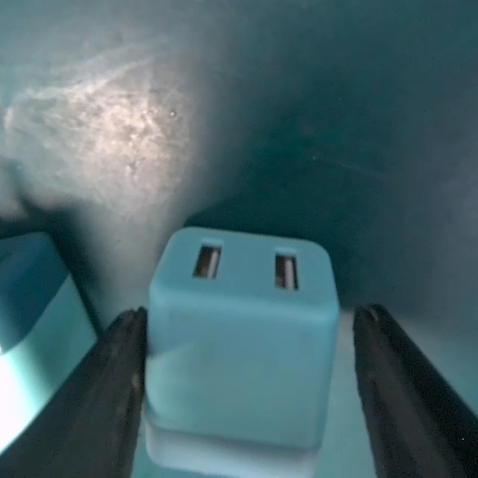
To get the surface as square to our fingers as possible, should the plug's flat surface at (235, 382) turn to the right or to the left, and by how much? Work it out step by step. Normal (right, down, forward): (-0.06, 0.41, -0.91)
Fingers: (0.01, -0.66, 0.75)
Result: Turn it right by 3°.
